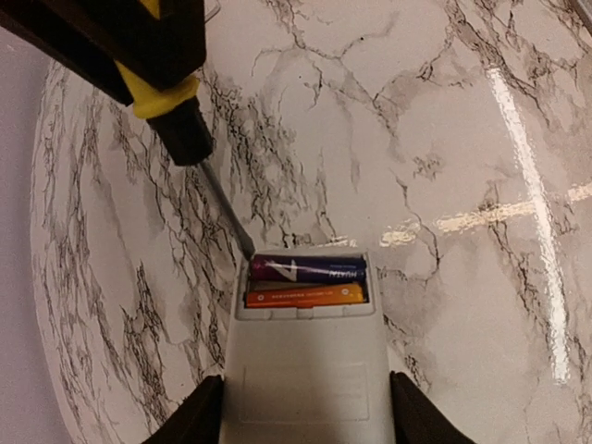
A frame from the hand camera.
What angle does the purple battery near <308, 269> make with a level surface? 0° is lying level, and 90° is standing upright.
22°
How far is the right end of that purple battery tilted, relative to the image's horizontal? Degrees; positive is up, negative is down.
-1
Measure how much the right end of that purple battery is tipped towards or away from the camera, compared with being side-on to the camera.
0°
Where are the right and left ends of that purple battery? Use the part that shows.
<365, 270> and <250, 268>
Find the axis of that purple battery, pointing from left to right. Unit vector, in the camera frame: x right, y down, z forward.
x=1.00, y=0.02, z=-0.04
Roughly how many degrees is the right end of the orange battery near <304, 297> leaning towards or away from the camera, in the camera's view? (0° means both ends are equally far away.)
3° towards
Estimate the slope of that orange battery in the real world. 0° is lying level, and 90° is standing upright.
20°
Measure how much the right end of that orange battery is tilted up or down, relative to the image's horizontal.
4° up
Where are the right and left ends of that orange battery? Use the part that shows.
<363, 293> and <246, 300>
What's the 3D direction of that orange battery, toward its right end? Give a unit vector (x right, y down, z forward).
x=1.00, y=-0.07, z=-0.06
